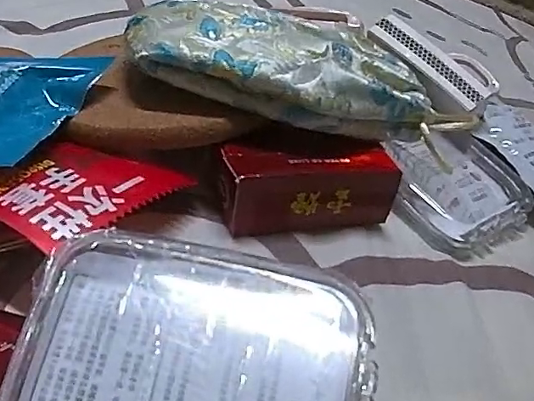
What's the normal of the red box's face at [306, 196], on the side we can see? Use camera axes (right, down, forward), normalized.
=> x=0.35, y=0.50, z=-0.79
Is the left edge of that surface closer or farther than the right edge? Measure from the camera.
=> closer
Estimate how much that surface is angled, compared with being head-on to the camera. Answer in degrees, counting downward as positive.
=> 33
